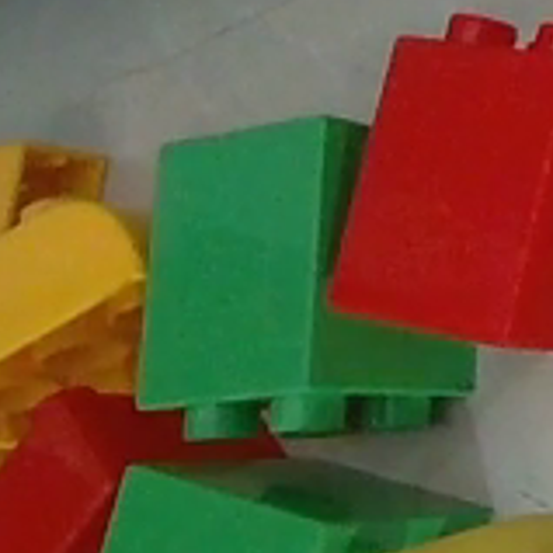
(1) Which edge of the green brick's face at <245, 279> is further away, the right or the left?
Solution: Left
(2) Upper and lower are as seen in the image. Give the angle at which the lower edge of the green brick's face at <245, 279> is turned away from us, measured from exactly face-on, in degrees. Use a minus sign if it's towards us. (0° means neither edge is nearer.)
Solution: -10
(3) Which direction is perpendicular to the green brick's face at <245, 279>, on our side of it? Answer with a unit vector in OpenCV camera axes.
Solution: [-0.74, -0.11, -0.66]
